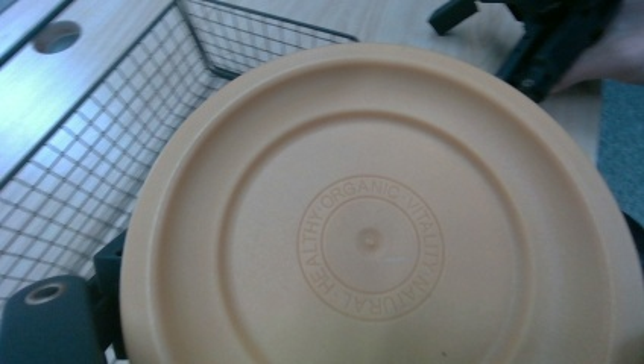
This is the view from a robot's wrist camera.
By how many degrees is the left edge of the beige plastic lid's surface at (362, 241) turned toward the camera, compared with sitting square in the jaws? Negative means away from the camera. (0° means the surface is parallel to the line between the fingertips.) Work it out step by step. Normal (right, down, forward): x=0.00, y=-0.26, z=-0.97
Line between the fingertips: x=1.00, y=0.00, z=0.00
Result: 0
